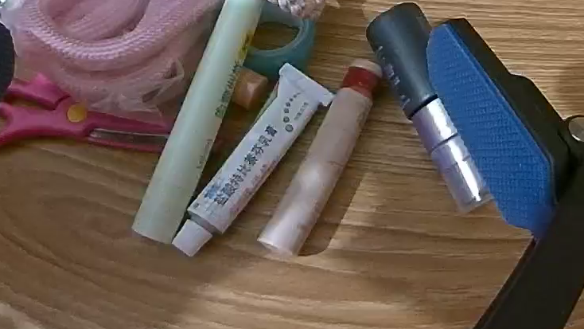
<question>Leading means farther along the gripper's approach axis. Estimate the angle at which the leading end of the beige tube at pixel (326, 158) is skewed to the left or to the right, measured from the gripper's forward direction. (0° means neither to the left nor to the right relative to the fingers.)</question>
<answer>32° right</answer>
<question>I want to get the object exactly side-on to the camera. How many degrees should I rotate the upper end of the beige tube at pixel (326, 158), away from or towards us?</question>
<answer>Turn it 21° towards us</answer>
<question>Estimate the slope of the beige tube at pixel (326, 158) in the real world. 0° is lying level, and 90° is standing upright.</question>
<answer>0°</answer>
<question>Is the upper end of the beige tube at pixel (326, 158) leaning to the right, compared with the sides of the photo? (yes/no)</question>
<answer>Yes</answer>
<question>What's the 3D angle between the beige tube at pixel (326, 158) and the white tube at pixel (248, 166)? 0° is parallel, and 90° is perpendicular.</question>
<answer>7°</answer>
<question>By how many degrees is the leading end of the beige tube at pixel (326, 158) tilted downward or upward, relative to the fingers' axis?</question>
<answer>27° up</answer>
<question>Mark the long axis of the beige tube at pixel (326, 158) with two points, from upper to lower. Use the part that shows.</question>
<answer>(368, 59) and (277, 252)</answer>
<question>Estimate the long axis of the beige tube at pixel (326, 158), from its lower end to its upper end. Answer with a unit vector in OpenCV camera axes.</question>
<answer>[0.41, -0.86, 0.31]</answer>
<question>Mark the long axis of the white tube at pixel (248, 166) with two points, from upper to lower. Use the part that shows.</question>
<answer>(312, 78) and (180, 250)</answer>
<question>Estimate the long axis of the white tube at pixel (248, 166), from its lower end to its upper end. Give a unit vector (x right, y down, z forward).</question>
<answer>[0.51, -0.79, 0.34]</answer>
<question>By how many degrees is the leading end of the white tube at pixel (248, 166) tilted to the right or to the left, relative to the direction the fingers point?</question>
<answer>38° right</answer>
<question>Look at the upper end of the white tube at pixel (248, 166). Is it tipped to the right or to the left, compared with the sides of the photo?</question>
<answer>Right</answer>
